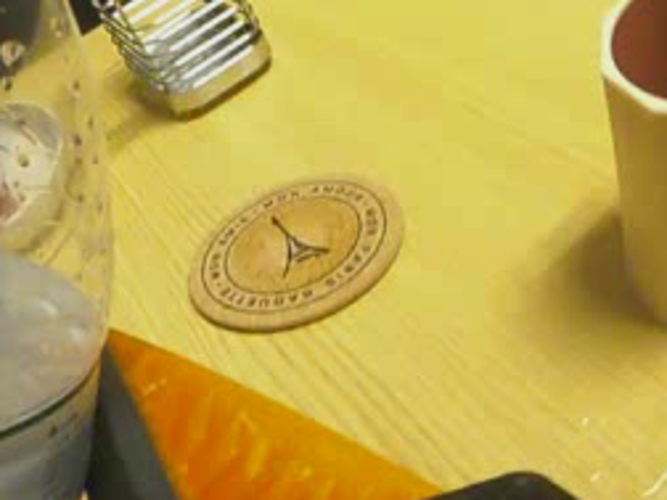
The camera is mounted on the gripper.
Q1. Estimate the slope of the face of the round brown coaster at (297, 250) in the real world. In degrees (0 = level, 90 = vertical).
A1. 0°

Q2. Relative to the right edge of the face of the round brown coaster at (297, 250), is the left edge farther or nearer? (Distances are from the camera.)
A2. Farther

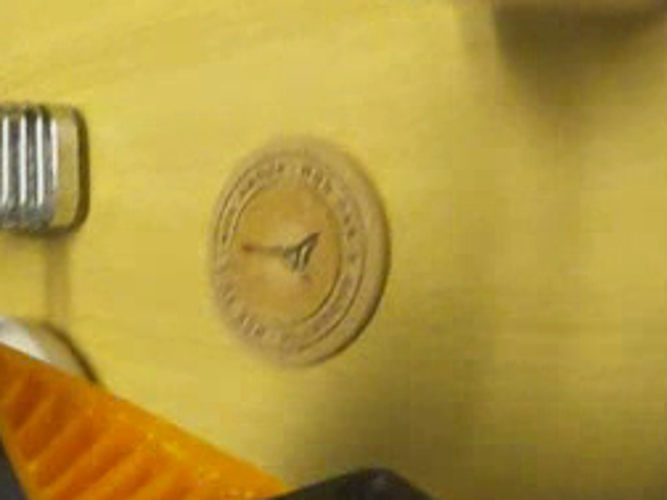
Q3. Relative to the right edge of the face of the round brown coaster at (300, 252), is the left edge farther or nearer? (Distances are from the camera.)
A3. Farther

